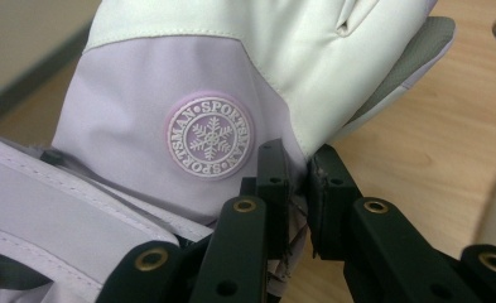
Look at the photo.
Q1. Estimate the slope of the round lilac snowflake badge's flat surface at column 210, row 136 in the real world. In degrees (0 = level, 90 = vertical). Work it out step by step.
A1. Normal (right, down, forward): (0.06, 0.23, -0.97)
Up: (-0.24, -0.49, -0.84)
Result: 47 degrees.

